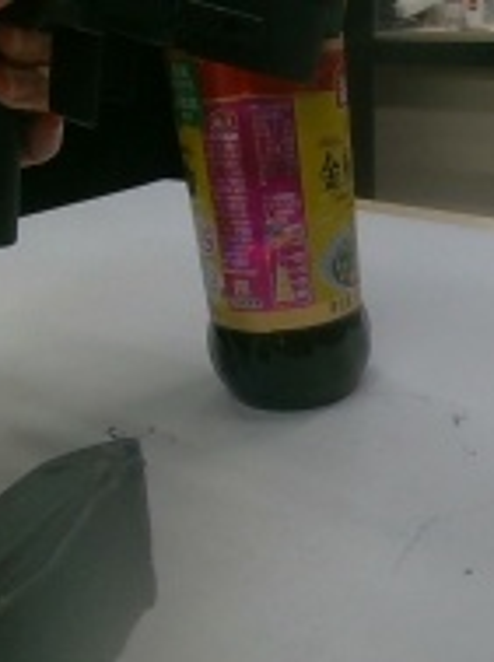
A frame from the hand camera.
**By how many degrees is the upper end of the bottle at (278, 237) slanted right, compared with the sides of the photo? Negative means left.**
-6

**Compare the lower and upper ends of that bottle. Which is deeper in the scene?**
lower

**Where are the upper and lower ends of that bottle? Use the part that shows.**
(257, 46) and (296, 409)

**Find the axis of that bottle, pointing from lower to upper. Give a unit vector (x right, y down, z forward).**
(-0.11, -0.92, -0.37)

